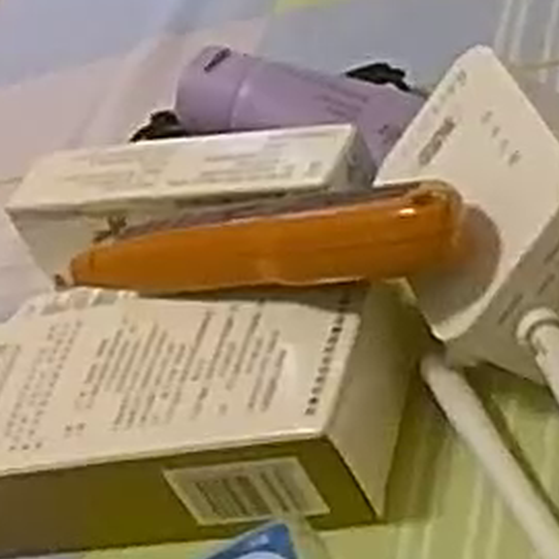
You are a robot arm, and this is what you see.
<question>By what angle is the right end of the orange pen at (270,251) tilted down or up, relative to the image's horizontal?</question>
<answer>6° up</answer>
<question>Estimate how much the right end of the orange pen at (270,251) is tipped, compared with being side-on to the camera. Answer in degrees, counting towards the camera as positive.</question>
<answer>43</answer>
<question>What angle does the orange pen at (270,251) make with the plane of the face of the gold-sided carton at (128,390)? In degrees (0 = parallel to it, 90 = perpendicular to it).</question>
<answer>7°</answer>
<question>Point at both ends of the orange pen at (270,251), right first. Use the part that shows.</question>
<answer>(479,232) and (62,273)</answer>
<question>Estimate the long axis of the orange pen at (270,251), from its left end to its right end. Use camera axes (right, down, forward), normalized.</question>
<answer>x=0.74, y=-0.05, z=-0.67</answer>
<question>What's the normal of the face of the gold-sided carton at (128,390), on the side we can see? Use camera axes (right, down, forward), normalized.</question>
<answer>x=-0.41, y=-0.70, z=-0.58</answer>
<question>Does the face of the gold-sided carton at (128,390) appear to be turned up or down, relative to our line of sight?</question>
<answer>Up</answer>
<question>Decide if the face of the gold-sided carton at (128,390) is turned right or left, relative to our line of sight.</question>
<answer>Left</answer>
